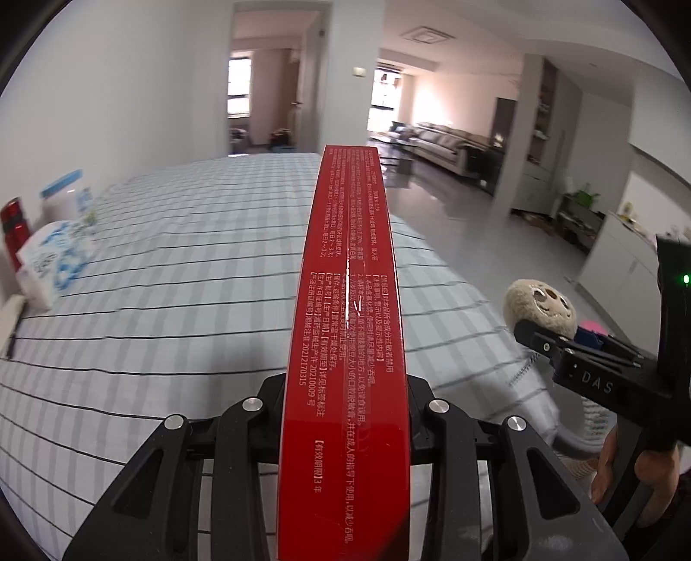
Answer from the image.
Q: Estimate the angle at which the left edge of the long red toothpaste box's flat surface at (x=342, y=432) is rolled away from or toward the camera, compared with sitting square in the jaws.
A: 0 degrees.
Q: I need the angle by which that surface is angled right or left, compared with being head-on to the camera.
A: Right by 1 degree.
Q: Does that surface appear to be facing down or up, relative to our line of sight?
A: Up.
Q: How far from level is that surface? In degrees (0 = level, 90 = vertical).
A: 12 degrees.
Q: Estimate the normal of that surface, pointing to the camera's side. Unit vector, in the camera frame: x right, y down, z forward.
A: x=0.02, y=-0.66, z=-0.75
